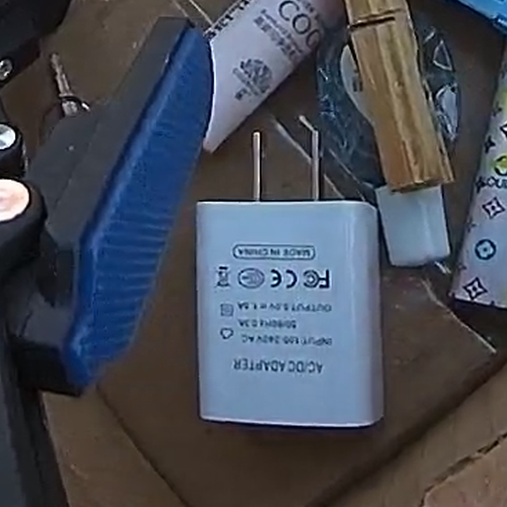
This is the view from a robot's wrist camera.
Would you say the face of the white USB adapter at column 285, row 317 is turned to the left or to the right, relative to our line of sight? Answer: left
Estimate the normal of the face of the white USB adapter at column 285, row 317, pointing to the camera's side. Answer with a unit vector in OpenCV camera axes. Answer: x=-0.26, y=-0.04, z=-0.96
